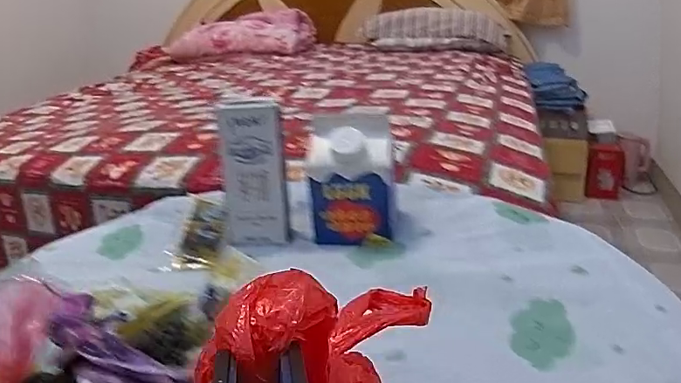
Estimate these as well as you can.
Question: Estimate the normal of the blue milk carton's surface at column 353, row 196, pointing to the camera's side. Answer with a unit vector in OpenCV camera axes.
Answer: x=-0.12, y=0.41, z=-0.90

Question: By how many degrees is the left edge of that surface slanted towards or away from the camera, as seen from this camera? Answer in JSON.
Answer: {"direction": "away", "degrees": 7}

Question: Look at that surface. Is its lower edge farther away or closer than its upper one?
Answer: Farther away

